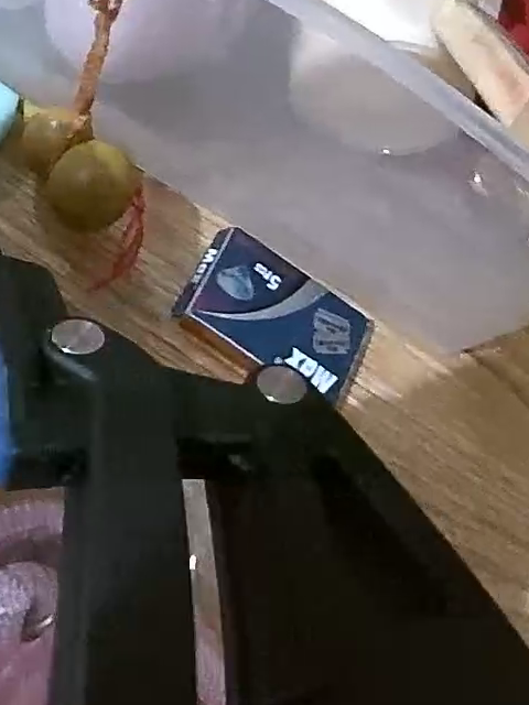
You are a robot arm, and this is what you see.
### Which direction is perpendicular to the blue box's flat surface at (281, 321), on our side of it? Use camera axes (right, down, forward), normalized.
x=0.48, y=-0.20, z=-0.85

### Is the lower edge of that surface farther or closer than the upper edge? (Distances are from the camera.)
closer

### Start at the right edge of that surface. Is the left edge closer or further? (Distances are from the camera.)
closer

